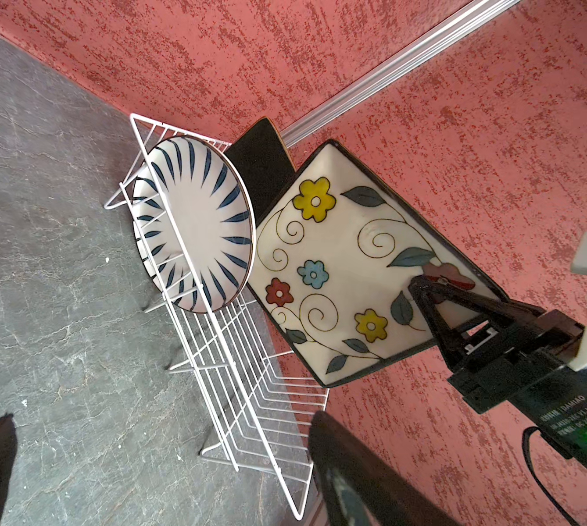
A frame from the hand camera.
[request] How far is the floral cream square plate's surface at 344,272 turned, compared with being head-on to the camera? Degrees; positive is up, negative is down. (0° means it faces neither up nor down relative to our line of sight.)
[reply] -11
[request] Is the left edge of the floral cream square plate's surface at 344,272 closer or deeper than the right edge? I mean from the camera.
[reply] Deeper.
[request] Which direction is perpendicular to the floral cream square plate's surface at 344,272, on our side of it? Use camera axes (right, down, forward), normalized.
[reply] (-0.43, 0.16, -0.89)
